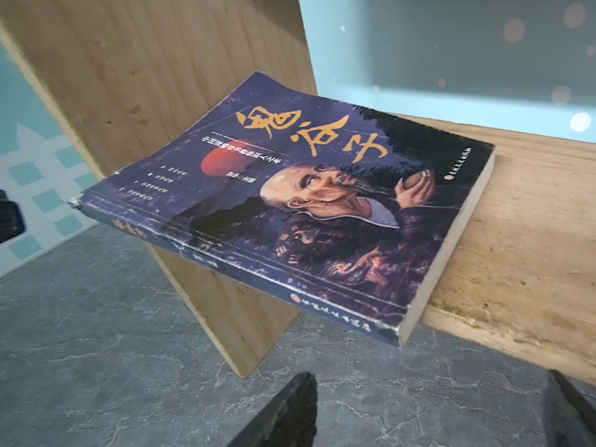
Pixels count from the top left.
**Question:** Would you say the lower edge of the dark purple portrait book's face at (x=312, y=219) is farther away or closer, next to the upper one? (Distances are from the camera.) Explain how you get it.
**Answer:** Normal (right, down, forward): [-0.26, -0.76, -0.59]
Result: closer

